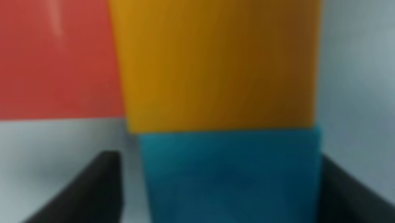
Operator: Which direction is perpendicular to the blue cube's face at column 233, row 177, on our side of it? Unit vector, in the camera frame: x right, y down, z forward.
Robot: (0.02, 0.51, -0.86)
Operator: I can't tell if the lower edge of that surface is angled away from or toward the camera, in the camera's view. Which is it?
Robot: away
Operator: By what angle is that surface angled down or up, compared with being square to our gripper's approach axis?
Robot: down by 2°
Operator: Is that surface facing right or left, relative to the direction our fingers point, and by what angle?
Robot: left by 1°
